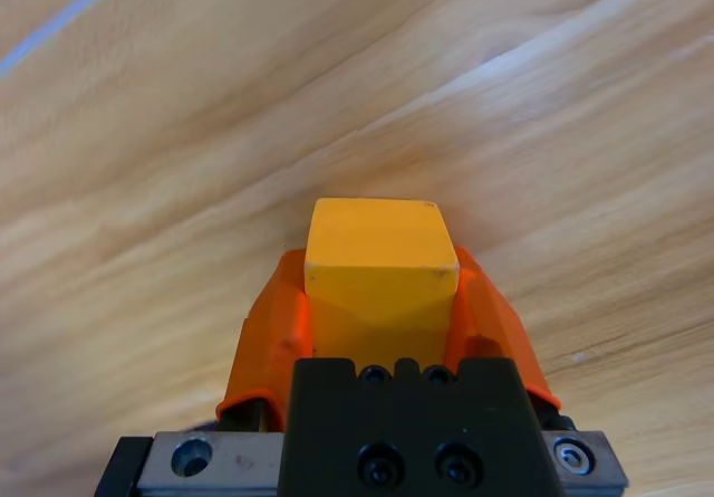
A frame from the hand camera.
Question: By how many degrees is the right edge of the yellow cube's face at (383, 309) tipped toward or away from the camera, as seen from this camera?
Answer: 3° away.

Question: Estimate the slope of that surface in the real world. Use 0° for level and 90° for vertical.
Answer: 4°.

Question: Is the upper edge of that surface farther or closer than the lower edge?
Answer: Closer.

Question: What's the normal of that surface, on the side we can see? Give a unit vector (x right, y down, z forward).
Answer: (0.00, 0.52, -0.86)

